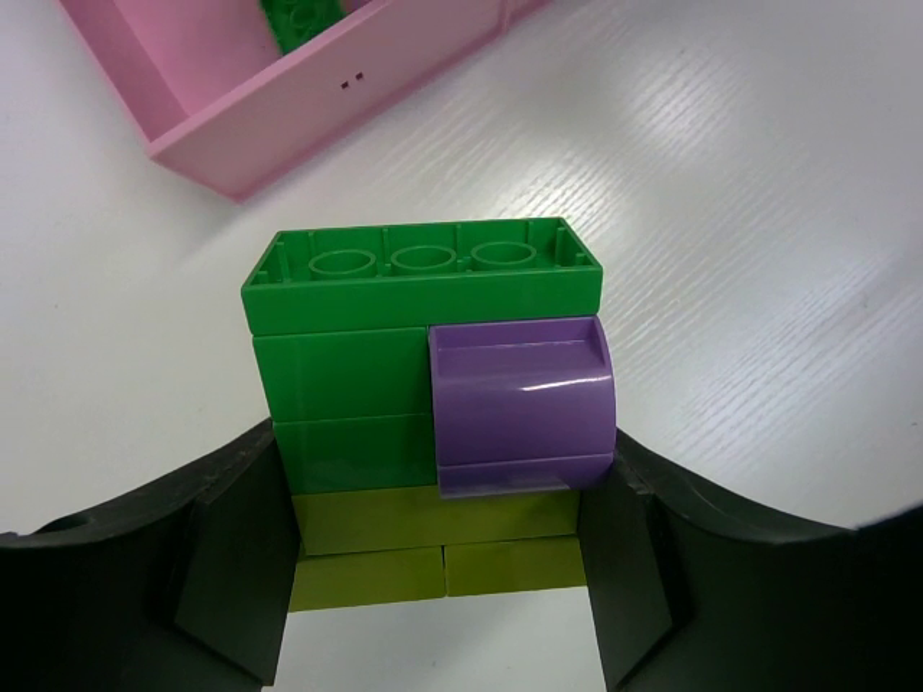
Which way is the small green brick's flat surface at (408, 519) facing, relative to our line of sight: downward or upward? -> down
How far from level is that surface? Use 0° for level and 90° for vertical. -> 26°
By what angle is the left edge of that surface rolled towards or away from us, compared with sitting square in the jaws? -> towards by 3°
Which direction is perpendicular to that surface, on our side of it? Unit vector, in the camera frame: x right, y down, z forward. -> (0.06, 0.46, -0.89)
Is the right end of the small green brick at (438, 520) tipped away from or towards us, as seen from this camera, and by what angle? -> away by 1°
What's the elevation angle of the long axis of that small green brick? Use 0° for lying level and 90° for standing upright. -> 4°
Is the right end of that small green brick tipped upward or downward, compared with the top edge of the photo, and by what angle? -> up by 1°
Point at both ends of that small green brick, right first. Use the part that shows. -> (580, 517) and (292, 523)
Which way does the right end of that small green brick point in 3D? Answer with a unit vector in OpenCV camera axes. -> (1.00, 0.00, 0.06)
